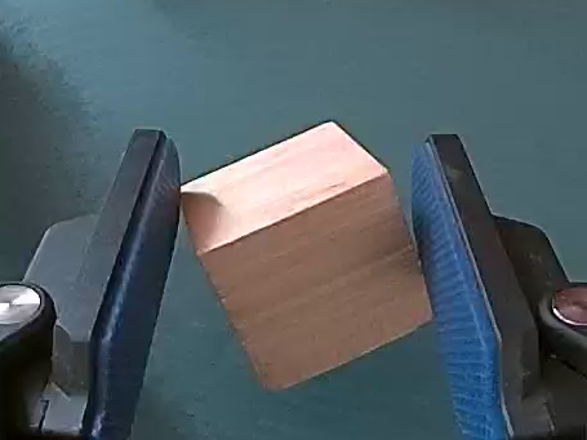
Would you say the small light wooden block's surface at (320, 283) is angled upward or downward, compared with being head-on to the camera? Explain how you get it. Normal (right, down, forward): [0.28, 0.38, -0.88]
Result: downward
